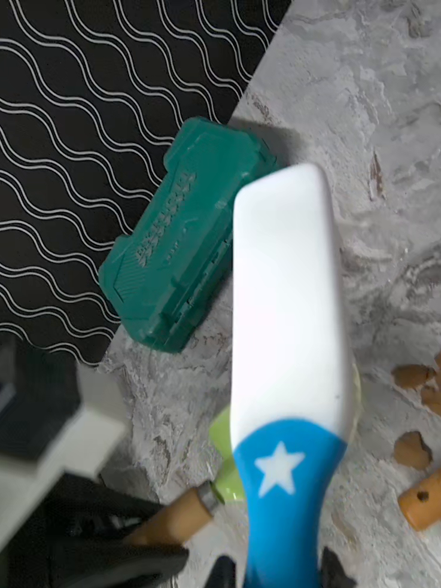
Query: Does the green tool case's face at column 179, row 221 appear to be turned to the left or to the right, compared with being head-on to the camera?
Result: to the left
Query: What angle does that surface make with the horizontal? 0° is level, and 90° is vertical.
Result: 0°
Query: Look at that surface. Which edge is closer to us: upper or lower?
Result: the lower edge
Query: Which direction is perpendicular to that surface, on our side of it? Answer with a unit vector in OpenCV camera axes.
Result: (-0.70, -0.40, -0.60)
